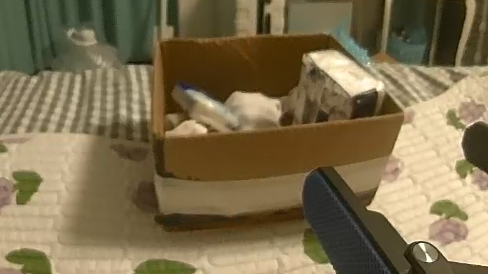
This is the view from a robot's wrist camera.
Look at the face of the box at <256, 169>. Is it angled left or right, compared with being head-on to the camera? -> Right
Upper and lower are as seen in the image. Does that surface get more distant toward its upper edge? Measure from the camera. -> Nope
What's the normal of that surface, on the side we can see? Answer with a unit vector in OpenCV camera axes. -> (0.22, 0.59, -0.77)
